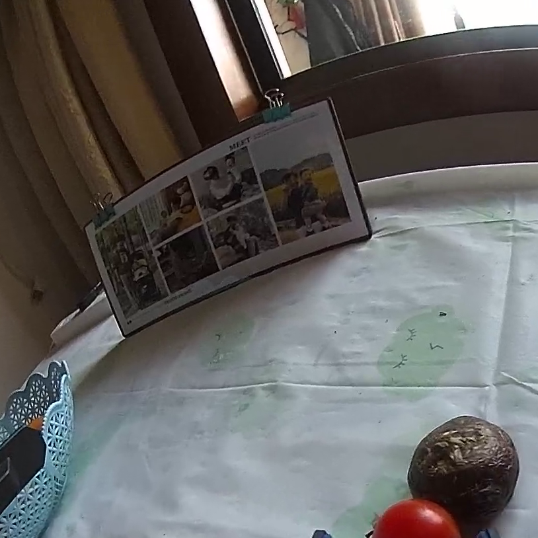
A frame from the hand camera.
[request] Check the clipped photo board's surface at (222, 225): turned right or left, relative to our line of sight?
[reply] Left.
